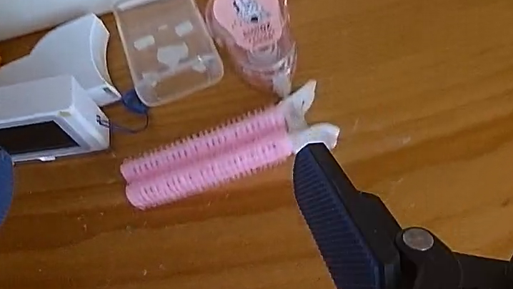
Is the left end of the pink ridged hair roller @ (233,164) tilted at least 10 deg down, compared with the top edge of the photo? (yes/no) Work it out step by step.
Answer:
Ends: left (127,199); right (336,123)
Result: Yes.
